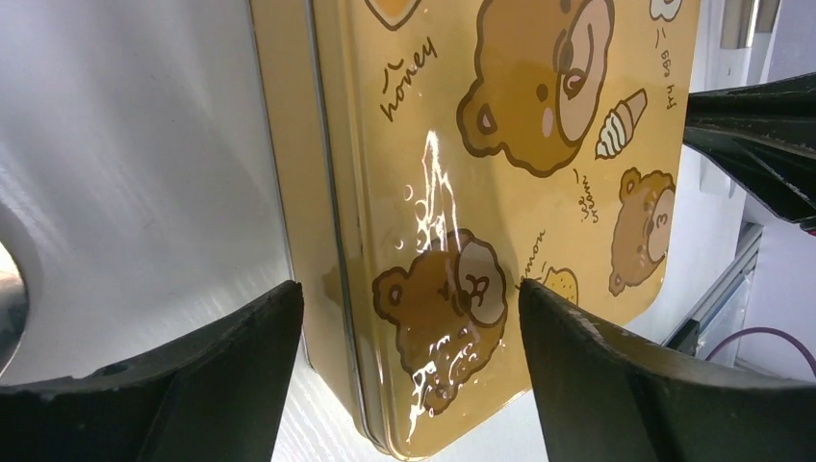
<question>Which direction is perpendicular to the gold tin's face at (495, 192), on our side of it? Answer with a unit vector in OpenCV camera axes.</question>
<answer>[0.58, 0.21, -0.79]</answer>
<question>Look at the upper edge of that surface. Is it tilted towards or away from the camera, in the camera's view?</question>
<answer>Towards.</answer>
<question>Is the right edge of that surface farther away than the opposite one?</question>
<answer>Yes.</answer>
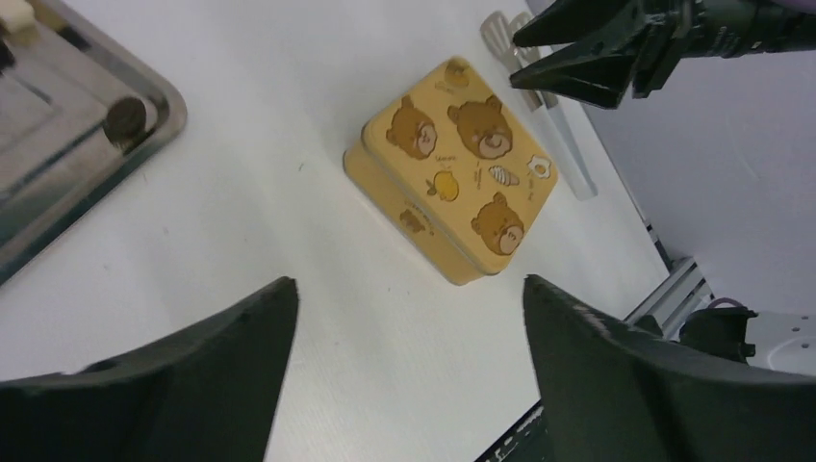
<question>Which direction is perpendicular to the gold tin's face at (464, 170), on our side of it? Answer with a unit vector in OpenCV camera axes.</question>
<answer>[0.49, -0.32, -0.81]</answer>
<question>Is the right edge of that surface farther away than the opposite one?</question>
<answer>Yes.</answer>
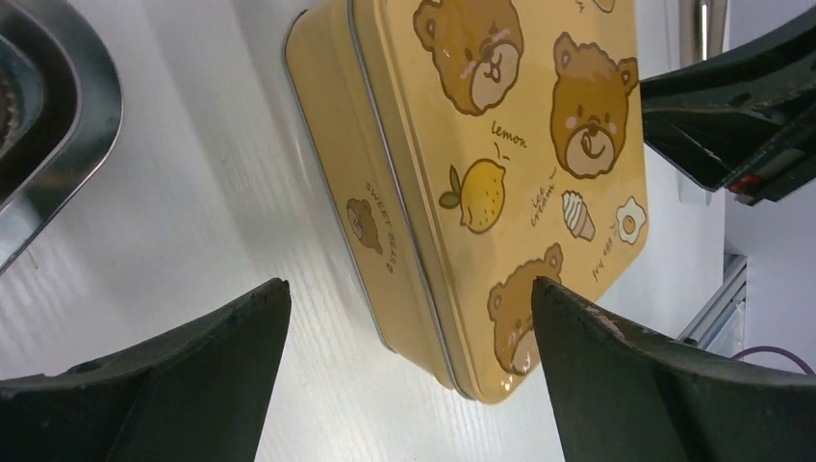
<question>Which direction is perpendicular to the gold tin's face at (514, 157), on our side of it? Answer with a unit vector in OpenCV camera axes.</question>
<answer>[0.63, 0.10, -0.77]</answer>
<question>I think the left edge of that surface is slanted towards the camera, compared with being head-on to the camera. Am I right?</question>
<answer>Yes.</answer>
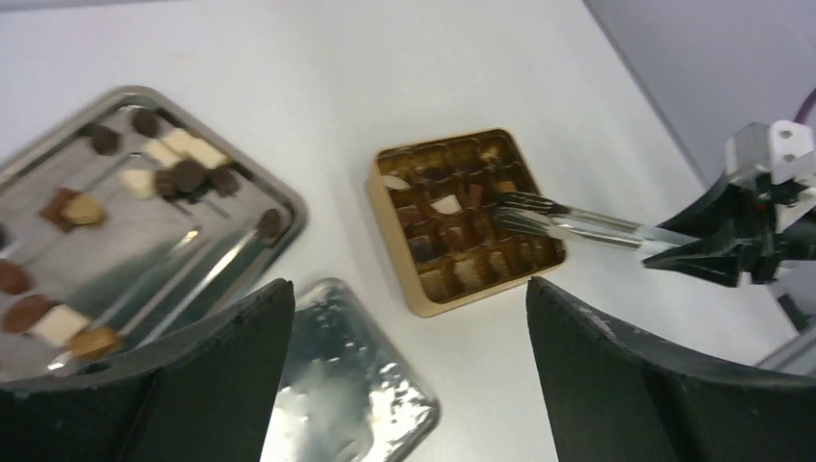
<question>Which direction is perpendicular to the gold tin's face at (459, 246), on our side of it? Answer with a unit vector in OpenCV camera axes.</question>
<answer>[0.21, -0.30, -0.93]</answer>
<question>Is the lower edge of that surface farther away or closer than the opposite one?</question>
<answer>Closer.</answer>
